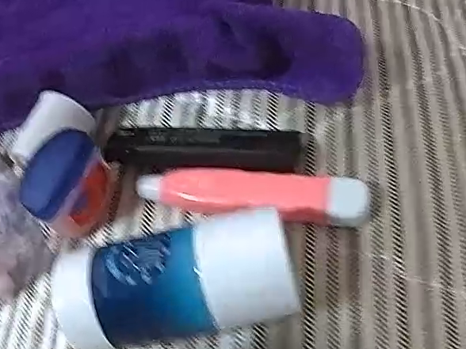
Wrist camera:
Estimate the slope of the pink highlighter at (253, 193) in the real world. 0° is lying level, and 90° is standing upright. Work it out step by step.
Ends: right (370, 204); left (137, 183)
Axis, left to right (right, down, forward): (0.94, 0.08, -0.32)
Up: (-0.19, -0.54, -0.82)
Result: 2 degrees
